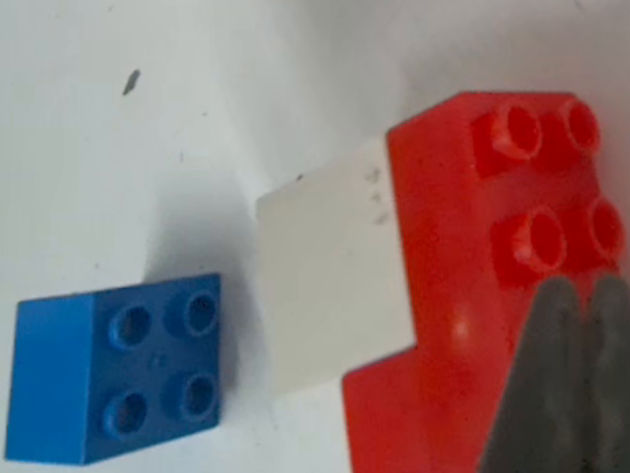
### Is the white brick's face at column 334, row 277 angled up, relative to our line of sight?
No

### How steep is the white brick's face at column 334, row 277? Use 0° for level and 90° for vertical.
4°

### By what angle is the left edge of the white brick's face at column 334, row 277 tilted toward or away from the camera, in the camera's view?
54° away

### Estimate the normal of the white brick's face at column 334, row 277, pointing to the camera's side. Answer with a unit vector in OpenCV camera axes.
x=-0.82, y=0.09, z=-0.57

